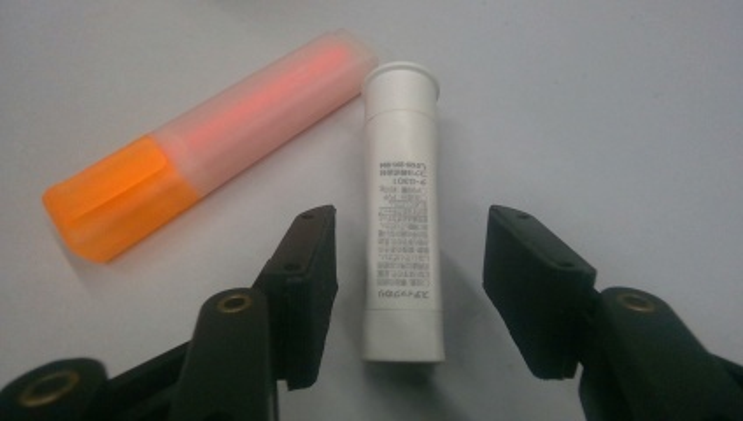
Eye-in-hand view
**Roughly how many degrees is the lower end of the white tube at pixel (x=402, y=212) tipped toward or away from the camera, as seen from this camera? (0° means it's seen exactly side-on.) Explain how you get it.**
Ends: lower (x=405, y=362); upper (x=398, y=62)
Axis, upper to lower (right, down, forward): (-0.01, 0.92, -0.39)
Result: 26° toward

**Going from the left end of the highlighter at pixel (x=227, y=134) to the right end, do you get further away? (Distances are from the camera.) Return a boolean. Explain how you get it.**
Ends: right (x=369, y=44); left (x=61, y=240)
Axis, left to right (right, down, forward): (0.72, -0.60, 0.34)
Result: true

